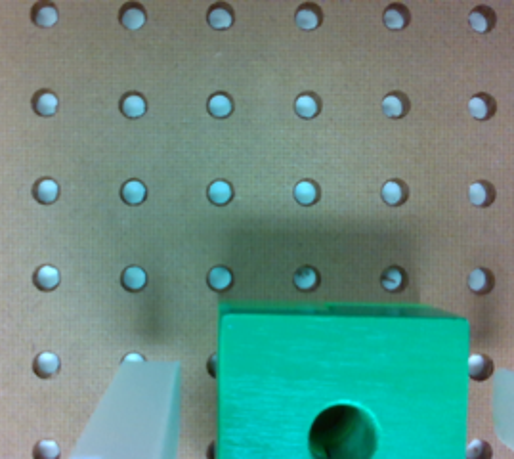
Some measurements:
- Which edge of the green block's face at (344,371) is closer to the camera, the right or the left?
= The left edge.
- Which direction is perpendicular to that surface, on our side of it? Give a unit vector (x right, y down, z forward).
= x=0.09, y=0.02, z=-1.00
